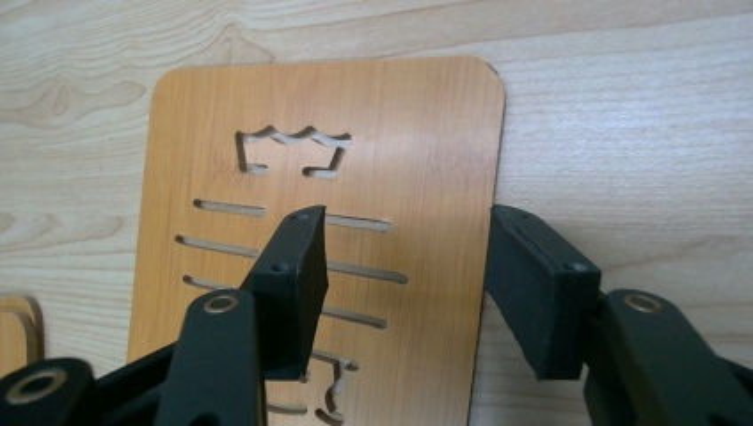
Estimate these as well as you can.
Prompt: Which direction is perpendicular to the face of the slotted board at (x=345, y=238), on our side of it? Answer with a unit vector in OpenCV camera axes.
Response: x=-0.37, y=-0.02, z=-0.93

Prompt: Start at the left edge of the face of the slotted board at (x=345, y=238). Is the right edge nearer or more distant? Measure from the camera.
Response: nearer

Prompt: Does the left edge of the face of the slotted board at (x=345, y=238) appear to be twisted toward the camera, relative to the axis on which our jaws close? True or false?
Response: false

